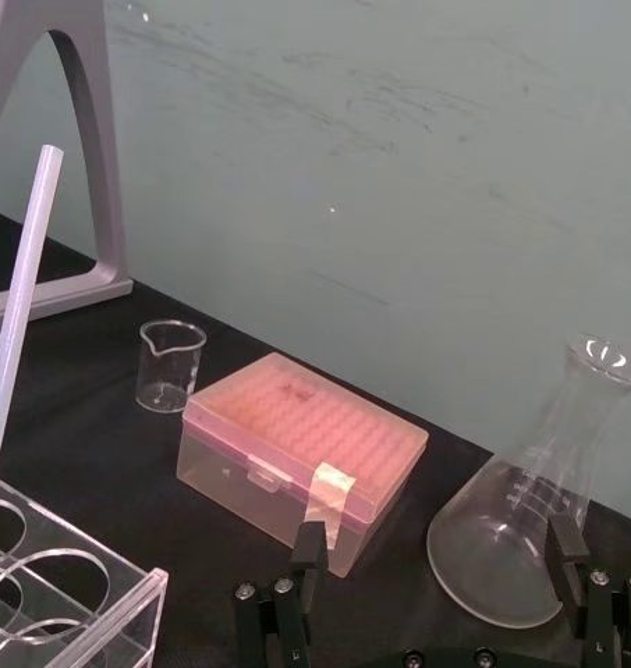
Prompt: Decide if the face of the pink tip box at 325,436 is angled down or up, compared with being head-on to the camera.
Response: Up

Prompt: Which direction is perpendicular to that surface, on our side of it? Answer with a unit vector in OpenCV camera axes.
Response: (0.24, -0.87, -0.44)

